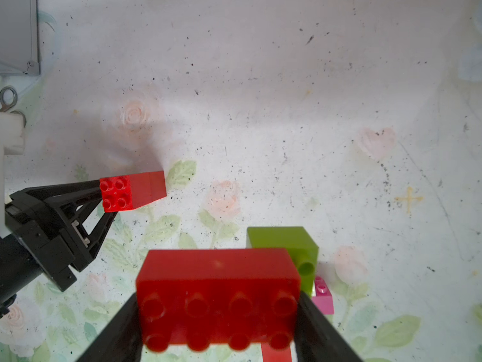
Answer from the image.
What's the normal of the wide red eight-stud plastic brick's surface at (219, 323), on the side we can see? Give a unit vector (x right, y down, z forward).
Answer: [0.11, 0.16, -0.98]
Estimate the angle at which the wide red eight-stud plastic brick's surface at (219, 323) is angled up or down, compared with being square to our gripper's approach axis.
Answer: 18 deg up.
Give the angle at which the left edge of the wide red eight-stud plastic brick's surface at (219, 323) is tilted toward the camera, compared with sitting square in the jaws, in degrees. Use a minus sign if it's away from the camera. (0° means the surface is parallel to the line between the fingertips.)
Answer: 1
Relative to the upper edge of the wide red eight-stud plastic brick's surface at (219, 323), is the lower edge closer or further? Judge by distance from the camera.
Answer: Further.
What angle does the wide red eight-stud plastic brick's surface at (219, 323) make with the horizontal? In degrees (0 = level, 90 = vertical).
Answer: 12 deg.
